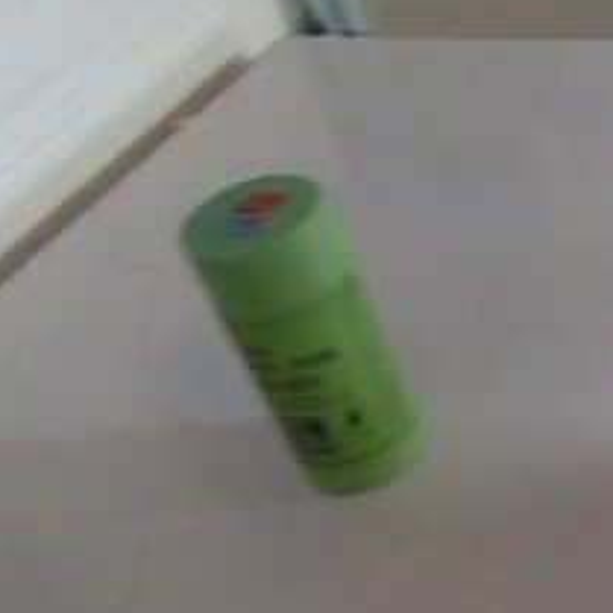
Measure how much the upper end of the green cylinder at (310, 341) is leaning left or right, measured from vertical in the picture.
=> 26 degrees left.
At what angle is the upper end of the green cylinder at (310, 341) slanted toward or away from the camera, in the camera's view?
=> 30 degrees toward the camera.
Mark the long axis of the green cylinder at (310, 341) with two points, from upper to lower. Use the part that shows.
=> (236, 186) and (380, 486)
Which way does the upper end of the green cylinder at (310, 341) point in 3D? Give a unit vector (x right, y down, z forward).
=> x=-0.36, y=-0.81, z=-0.46
